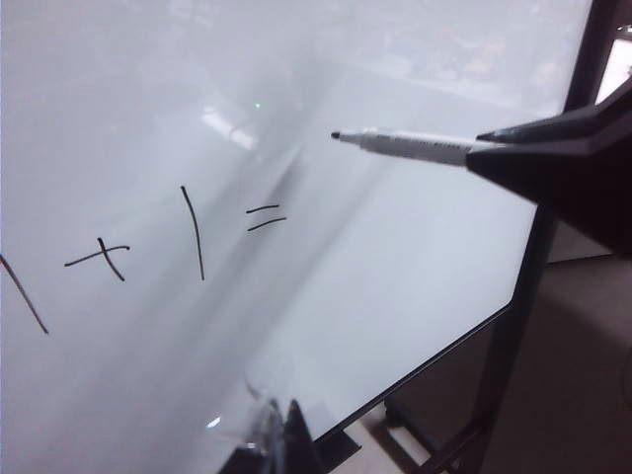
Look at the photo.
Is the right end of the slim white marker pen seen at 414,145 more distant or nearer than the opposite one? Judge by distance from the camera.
Nearer.
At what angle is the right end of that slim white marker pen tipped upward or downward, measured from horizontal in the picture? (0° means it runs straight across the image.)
6° down.
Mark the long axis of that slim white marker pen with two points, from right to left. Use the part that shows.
503,155 and 331,136
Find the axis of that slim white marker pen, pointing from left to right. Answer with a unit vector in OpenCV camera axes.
[0.84, 0.21, -0.50]
